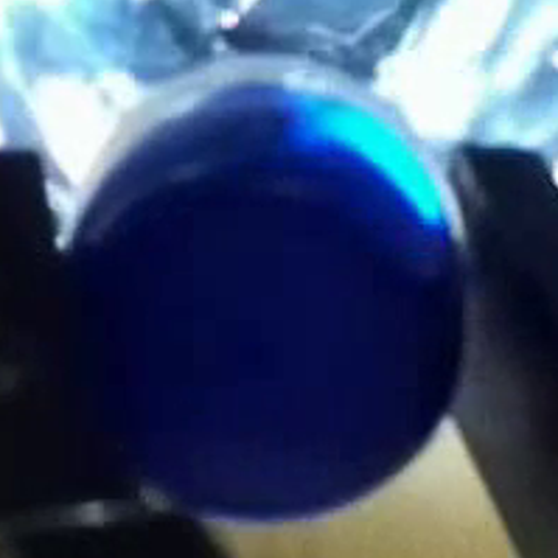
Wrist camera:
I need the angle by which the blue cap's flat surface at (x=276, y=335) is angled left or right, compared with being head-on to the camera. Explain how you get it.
Normal (right, down, forward): x=0.08, y=0.31, z=-0.95
Result: 5 degrees right

